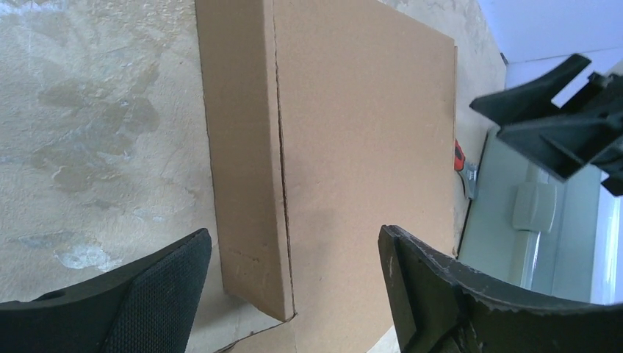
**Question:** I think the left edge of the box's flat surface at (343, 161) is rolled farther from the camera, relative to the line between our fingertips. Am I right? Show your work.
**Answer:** Normal (right, down, forward): x=0.73, y=0.04, z=-0.68
Line between the fingertips: x=1.00, y=0.01, z=0.00
Result: nope

